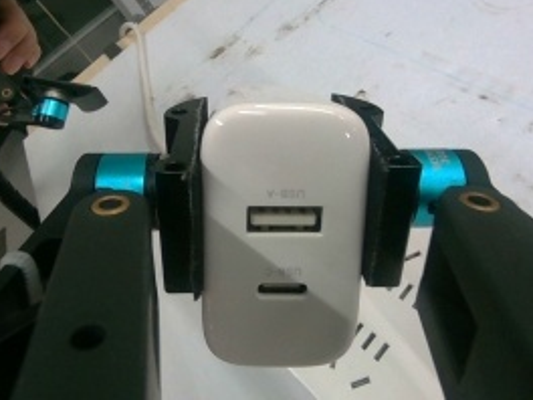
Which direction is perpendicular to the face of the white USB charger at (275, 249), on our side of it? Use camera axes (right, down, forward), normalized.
(0.04, 0.33, -0.94)
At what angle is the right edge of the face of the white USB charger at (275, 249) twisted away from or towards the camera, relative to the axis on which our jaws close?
Towards by 2°.
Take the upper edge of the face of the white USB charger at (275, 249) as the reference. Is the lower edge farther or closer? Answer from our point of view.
Farther.
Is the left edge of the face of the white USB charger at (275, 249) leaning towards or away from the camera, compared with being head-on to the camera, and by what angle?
Towards by 4°.
